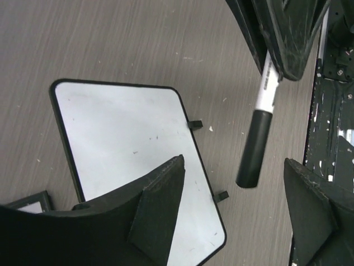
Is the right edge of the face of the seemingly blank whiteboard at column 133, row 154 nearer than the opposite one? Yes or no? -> No
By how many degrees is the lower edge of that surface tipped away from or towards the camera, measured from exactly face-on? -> Towards by 19 degrees
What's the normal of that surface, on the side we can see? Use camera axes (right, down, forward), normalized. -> x=0.63, y=-0.34, z=-0.70
